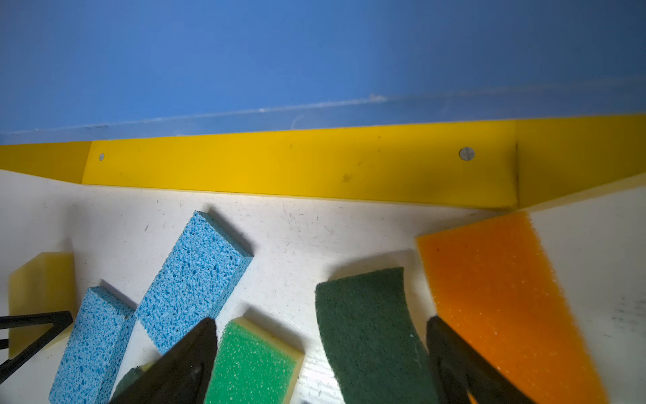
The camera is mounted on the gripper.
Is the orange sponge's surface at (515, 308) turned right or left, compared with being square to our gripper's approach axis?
Left.
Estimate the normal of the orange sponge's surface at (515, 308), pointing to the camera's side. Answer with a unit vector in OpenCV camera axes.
(-0.32, -0.16, -0.93)
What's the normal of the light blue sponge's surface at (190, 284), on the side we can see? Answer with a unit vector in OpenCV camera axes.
(-0.31, -0.16, -0.94)
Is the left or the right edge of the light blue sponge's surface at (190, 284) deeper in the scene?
Left.
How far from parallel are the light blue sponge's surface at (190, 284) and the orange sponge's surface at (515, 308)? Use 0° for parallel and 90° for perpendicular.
1 deg.
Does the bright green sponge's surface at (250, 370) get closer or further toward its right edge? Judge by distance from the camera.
Closer.
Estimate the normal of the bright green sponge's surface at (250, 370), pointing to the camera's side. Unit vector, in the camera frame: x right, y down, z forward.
(-0.29, -0.16, -0.94)
